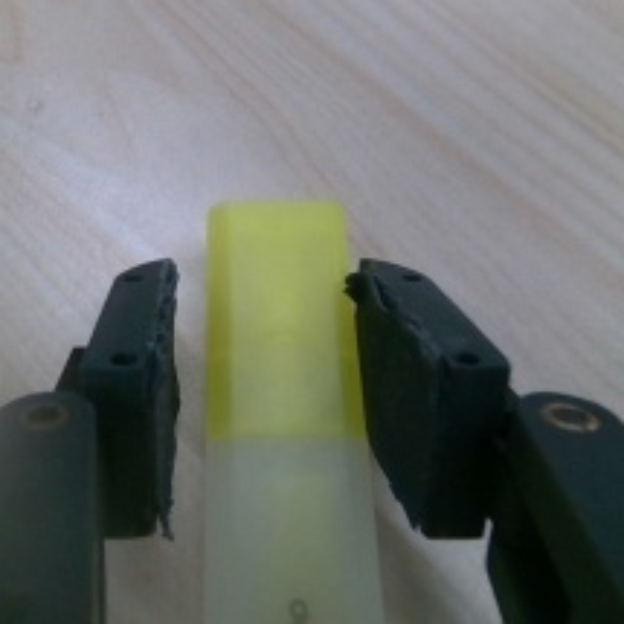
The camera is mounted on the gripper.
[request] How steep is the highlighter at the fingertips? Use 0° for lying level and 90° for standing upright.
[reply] 0 degrees
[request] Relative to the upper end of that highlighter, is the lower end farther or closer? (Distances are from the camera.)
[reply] closer
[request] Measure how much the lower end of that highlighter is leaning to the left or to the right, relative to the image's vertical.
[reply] right by 3 degrees
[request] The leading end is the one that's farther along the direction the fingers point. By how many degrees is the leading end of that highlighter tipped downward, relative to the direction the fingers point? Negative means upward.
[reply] -47
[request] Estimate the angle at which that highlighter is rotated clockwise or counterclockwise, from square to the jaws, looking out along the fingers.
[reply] CCW by 1 degree
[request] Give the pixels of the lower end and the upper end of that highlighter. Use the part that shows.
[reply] (297,622) and (271,199)
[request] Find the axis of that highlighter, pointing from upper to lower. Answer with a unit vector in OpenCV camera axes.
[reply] [0.07, 0.93, -0.36]
